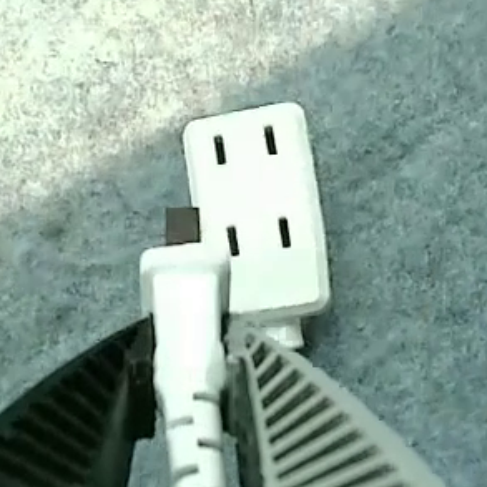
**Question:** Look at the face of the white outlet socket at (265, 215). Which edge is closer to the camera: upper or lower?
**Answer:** lower

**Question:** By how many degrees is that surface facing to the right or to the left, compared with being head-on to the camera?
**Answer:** 6° left

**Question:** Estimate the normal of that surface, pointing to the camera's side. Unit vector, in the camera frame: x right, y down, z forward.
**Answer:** x=-0.13, y=-0.13, z=-0.98

